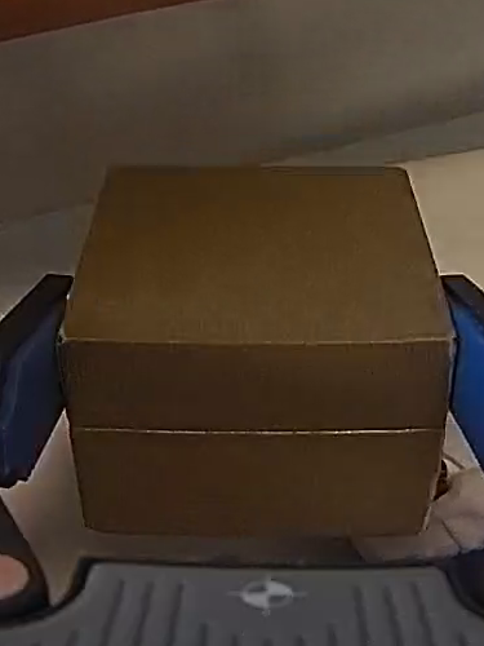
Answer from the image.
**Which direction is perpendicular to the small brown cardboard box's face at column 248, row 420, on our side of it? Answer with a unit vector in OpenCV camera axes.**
x=-0.05, y=0.56, z=-0.83

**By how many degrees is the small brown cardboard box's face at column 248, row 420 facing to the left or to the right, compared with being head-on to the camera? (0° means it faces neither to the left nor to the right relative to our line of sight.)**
3° left.

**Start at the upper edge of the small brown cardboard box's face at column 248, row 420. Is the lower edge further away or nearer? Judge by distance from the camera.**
Further away.

